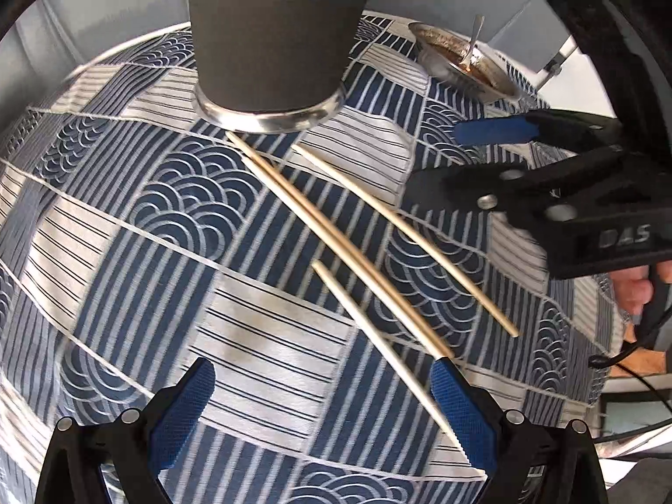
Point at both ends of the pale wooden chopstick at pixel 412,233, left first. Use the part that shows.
293,145 and 518,337
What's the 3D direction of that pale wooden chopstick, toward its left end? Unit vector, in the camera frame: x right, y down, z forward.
(-0.79, -0.62, 0.03)
